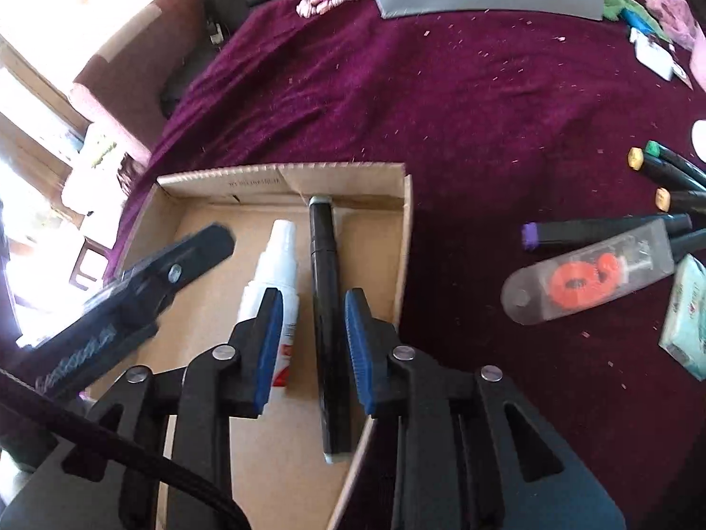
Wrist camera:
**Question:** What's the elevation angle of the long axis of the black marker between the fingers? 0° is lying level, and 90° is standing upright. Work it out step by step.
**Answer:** Ends: lower column 338, row 457; upper column 320, row 196
Axis, upper to lower (right, down, forward): [0.11, 0.95, -0.31]
Up: [-0.28, -0.30, -0.91]
Result: 2°.

